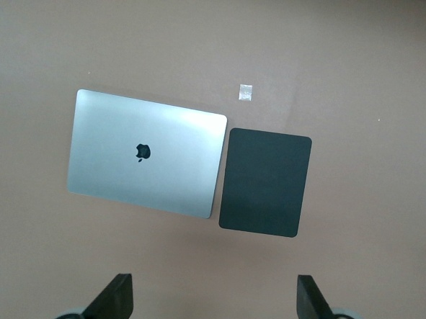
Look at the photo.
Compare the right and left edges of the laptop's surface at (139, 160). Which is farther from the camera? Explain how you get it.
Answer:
Normal (right, down, forward): (-0.13, 0.08, -0.99)
Result: Left.
